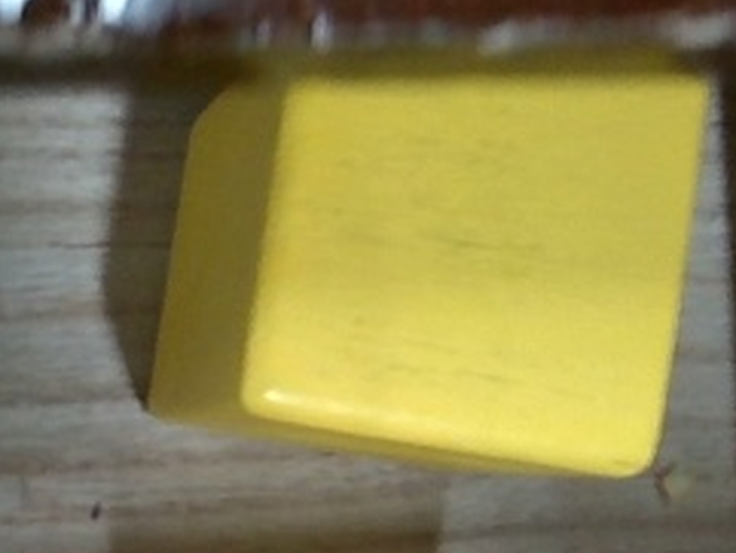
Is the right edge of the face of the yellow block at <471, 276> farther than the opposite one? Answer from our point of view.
yep

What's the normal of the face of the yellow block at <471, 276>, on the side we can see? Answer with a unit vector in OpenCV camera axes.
x=0.40, y=-0.11, z=-0.91

